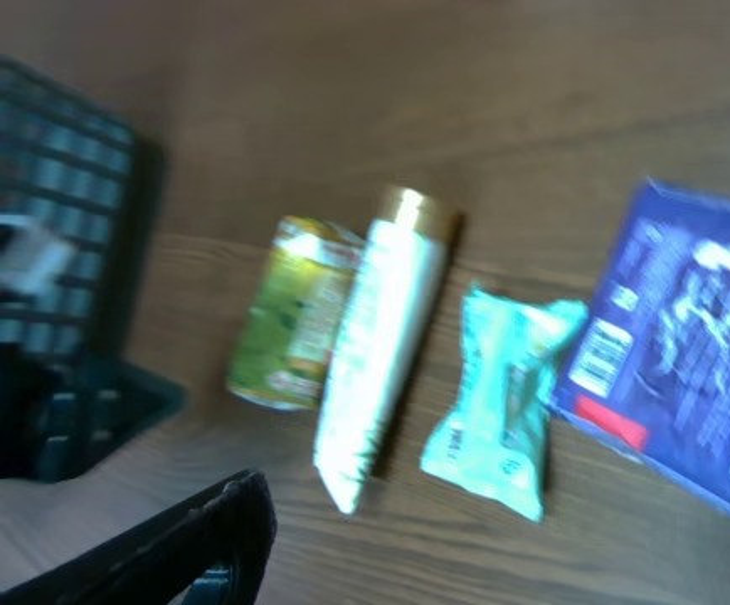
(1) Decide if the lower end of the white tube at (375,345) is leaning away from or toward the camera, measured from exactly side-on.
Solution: Away
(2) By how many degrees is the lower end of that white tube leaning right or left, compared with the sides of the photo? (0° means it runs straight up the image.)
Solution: 16° left
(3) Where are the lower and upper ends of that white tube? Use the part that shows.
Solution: (327,510) and (420,193)
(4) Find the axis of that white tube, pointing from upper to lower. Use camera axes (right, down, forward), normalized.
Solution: x=-0.27, y=0.95, z=0.13
